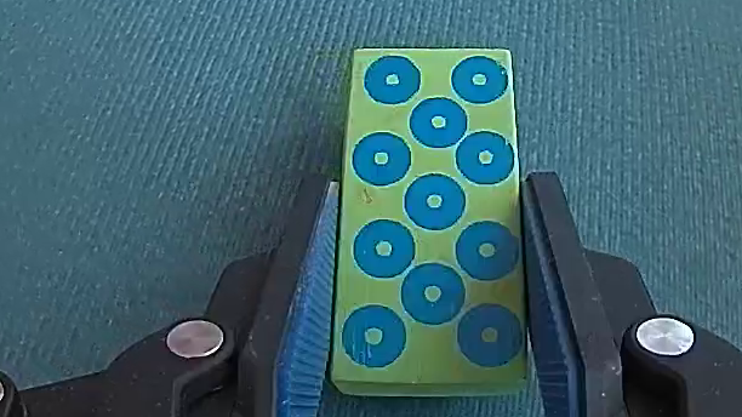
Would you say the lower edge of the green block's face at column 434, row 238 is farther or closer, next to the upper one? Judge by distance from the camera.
Closer
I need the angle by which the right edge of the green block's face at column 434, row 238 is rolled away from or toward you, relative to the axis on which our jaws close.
0°
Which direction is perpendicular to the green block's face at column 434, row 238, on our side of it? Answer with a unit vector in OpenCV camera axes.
x=-0.06, y=-0.34, z=-0.94
